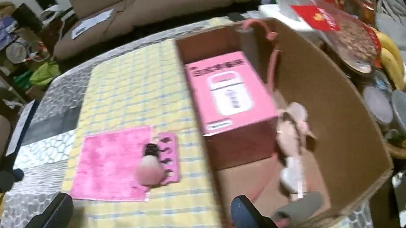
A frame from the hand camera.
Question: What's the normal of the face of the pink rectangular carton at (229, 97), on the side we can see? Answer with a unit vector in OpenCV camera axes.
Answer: (-0.17, -0.62, -0.77)

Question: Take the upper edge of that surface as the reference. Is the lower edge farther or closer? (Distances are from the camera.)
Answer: Closer

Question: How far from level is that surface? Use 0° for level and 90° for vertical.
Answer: 1 deg

